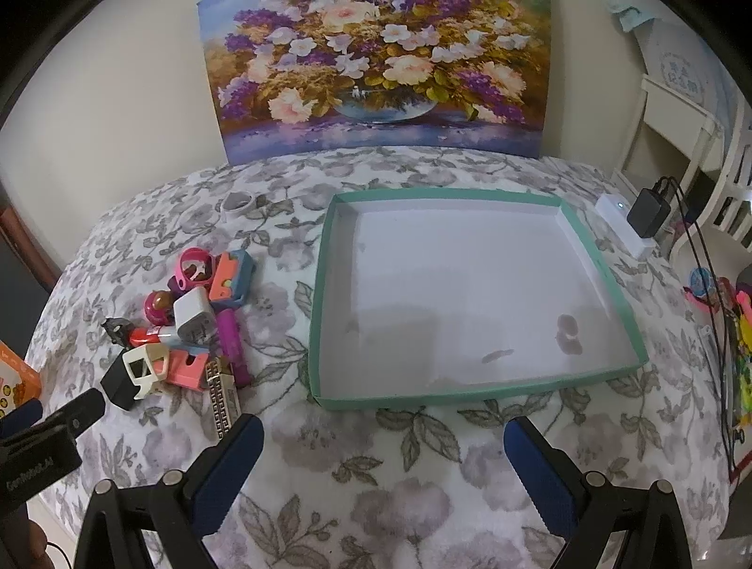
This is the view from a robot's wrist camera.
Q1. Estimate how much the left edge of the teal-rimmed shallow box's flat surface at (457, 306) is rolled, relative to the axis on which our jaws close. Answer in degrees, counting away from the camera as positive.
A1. 3

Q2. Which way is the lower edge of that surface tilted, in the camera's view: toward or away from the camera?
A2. Toward the camera.

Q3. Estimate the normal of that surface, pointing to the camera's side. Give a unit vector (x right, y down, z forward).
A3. [-0.07, -0.62, -0.78]

